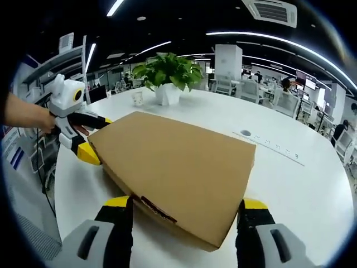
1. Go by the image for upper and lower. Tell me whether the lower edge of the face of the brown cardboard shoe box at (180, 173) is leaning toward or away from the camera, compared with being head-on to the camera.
Toward the camera
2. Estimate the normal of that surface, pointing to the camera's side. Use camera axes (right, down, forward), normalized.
x=-0.06, y=-0.87, z=-0.50
